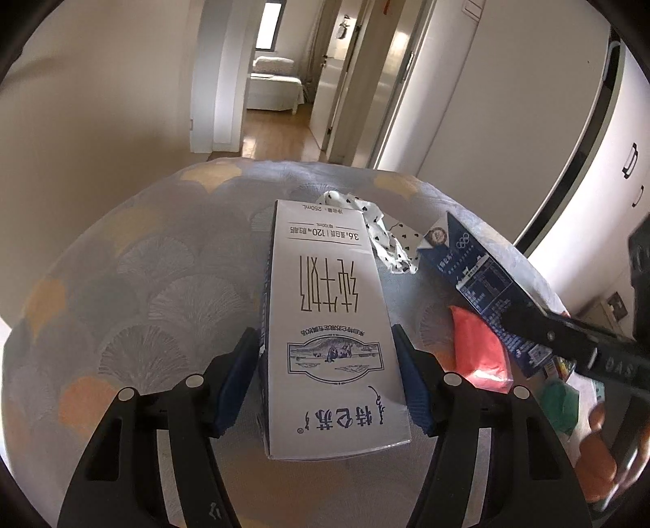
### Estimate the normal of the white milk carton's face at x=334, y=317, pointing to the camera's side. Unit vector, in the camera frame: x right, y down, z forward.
(0.19, -0.62, -0.76)

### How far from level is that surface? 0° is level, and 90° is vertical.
3°

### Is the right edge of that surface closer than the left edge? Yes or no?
no

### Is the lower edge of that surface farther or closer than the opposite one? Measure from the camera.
closer

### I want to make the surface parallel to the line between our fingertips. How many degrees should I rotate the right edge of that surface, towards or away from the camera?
turn it 10° towards the camera

